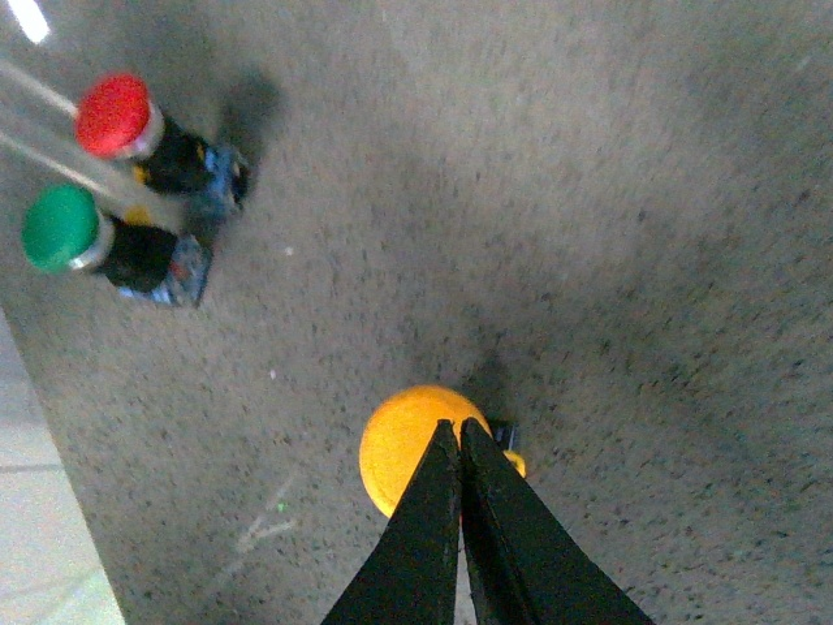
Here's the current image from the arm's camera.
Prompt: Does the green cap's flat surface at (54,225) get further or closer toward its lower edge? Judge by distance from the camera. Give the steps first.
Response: Normal (right, down, forward): [-0.32, -0.25, -0.91]
Result: closer

